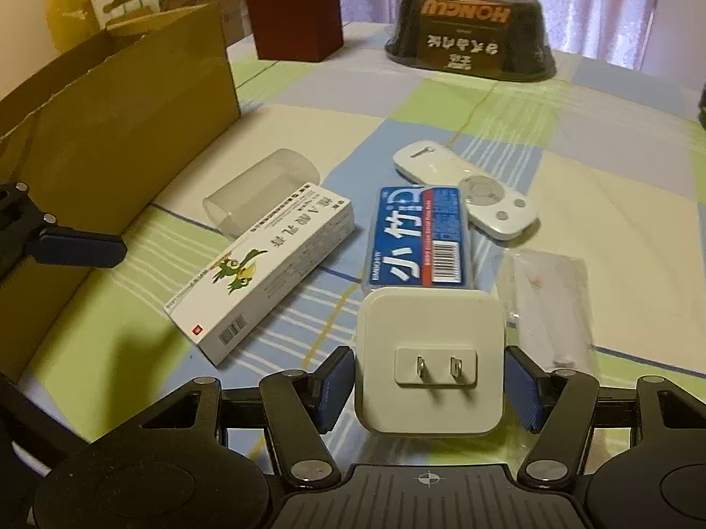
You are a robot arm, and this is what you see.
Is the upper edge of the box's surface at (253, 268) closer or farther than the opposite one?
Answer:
Farther.
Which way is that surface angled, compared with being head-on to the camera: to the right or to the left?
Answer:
To the left.
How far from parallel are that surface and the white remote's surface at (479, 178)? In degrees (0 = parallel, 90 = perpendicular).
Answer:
4°.
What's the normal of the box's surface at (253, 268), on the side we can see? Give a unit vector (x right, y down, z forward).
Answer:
x=-0.13, y=-0.65, z=-0.75
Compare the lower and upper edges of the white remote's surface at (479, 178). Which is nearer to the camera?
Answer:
The lower edge.
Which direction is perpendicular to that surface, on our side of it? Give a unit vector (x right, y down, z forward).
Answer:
x=-0.18, y=-0.62, z=-0.77
